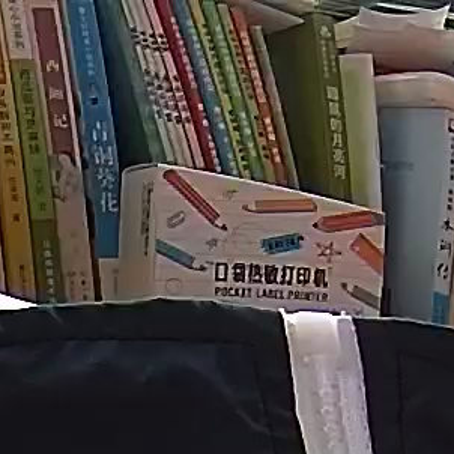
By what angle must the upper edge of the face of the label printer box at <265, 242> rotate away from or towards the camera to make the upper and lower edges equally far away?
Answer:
Turn it towards the camera by 1°.
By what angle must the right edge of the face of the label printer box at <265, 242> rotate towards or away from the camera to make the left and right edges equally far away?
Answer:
Turn it towards the camera by 24°.
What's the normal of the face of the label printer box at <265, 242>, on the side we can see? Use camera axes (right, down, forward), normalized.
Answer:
x=0.38, y=-0.04, z=-0.93
